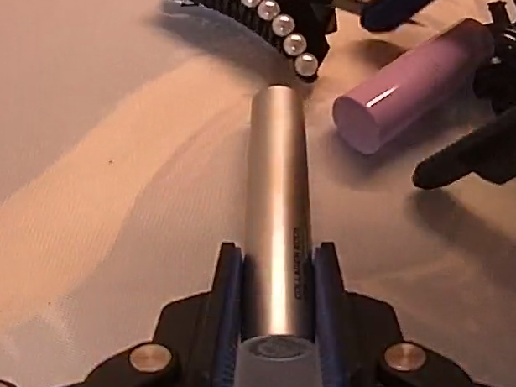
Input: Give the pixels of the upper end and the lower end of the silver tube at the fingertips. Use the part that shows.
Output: column 276, row 85 and column 278, row 339
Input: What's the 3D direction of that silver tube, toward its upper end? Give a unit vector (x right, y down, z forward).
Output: x=0.02, y=-0.77, z=0.63
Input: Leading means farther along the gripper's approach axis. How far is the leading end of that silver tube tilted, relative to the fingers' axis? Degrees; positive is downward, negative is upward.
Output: -29
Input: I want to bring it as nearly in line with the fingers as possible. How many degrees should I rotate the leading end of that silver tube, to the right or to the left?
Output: 0 degrees
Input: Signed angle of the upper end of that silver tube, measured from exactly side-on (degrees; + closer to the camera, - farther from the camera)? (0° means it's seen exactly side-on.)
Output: -40
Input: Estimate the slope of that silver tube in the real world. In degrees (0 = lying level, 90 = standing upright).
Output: 12 degrees
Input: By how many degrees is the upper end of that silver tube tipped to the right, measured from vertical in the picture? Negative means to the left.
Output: -1
